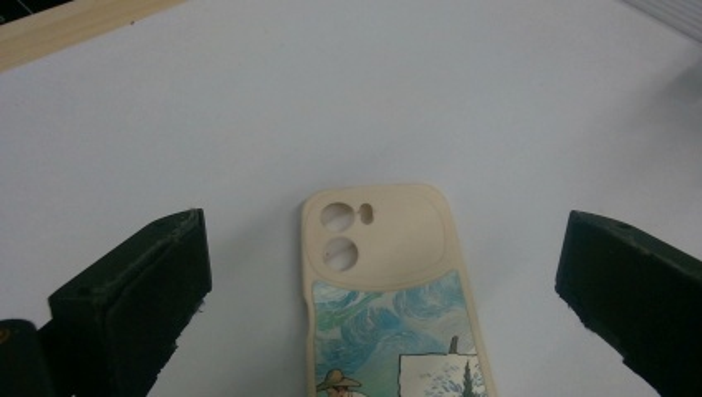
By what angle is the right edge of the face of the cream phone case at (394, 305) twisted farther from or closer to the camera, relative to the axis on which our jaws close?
3° farther
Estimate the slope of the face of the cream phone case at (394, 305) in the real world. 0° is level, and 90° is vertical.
2°
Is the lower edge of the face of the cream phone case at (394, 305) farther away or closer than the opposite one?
closer
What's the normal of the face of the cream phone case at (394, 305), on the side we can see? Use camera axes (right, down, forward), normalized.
[0.04, -0.51, -0.86]
